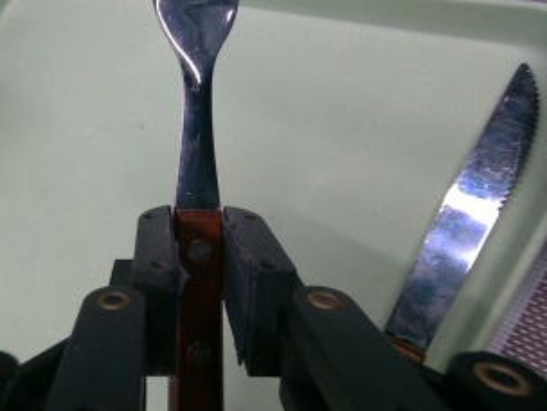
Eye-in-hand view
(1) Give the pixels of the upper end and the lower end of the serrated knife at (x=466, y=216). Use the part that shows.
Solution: (x=543, y=65) and (x=403, y=342)
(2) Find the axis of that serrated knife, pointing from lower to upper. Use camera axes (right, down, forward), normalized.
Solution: x=0.45, y=-0.86, z=0.23
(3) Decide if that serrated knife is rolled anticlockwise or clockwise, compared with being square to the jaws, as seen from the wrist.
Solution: clockwise
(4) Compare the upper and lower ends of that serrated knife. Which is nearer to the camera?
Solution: the lower end
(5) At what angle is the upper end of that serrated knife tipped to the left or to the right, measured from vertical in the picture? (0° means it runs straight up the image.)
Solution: 27 degrees to the right
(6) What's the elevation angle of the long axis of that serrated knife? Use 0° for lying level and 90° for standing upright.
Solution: 0 degrees
